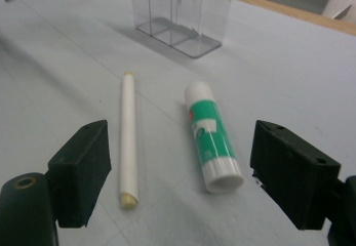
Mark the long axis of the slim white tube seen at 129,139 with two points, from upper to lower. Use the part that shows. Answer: 128,72 and 129,208
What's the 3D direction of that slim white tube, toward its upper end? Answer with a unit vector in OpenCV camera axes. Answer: (-0.15, -0.74, 0.66)
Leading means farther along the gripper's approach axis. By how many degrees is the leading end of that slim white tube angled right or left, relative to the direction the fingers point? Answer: 7 degrees left
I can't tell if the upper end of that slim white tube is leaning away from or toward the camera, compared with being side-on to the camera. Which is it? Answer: away from the camera
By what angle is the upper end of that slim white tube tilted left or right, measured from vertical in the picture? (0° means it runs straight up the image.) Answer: 0 degrees
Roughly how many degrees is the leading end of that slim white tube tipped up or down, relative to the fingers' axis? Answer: 30 degrees up
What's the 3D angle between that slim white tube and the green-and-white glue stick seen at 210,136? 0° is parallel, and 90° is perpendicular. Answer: 2 degrees
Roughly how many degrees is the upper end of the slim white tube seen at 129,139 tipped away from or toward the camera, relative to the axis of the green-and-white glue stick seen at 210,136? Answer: 0 degrees
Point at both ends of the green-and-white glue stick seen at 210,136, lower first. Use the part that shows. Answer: 226,192 and 195,83
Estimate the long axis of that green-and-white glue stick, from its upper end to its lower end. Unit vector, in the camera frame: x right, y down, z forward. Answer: (0.12, 0.74, -0.66)
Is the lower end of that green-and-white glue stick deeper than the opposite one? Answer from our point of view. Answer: no
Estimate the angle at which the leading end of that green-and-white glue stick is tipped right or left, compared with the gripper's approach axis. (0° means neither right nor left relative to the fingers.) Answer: 4 degrees left
